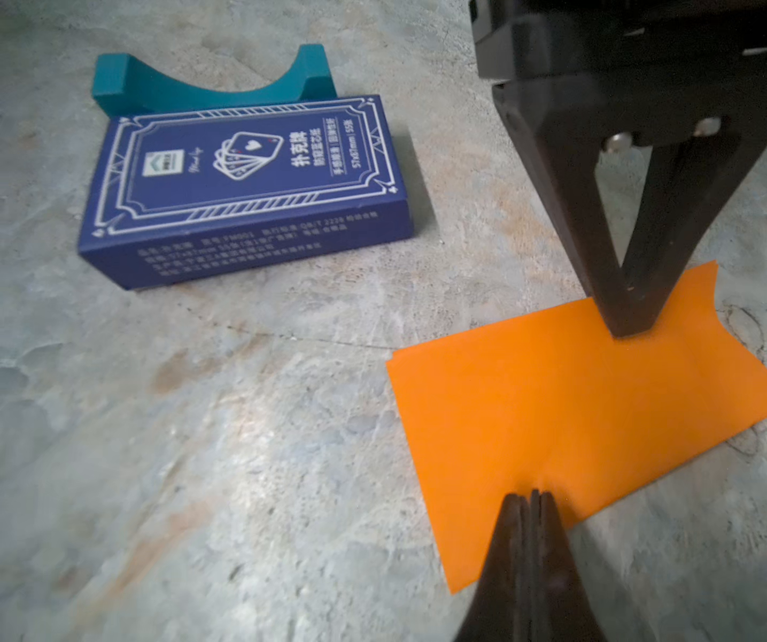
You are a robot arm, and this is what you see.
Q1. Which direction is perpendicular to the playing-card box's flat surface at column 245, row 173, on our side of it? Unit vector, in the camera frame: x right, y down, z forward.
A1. x=-0.19, y=-0.48, z=-0.86

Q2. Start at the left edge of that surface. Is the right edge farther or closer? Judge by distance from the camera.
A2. Closer

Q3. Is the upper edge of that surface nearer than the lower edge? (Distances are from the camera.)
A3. No

